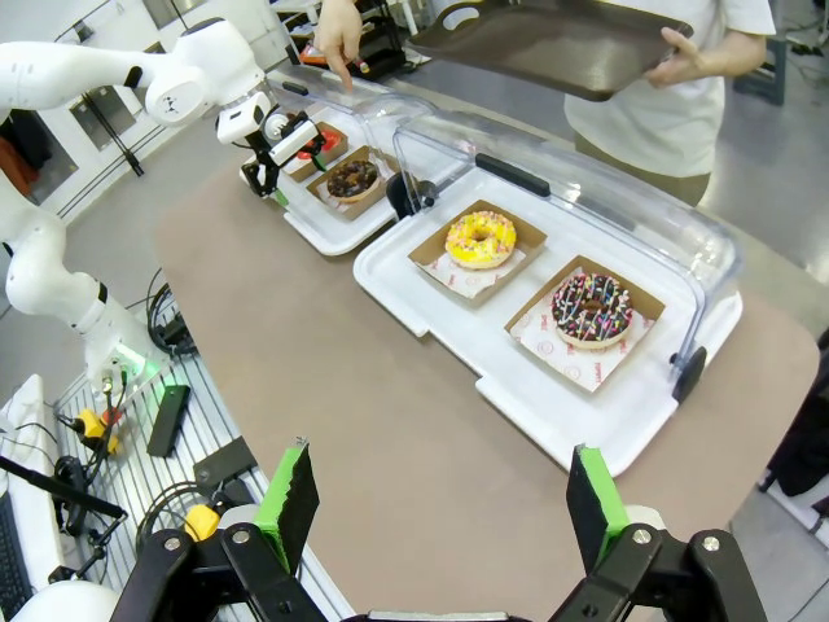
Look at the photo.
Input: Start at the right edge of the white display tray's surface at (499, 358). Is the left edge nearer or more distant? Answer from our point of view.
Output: More distant
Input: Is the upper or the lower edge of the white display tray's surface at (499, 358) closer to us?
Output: Lower
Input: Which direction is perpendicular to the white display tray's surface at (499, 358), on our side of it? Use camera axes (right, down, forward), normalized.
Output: (-0.27, -0.58, -0.77)
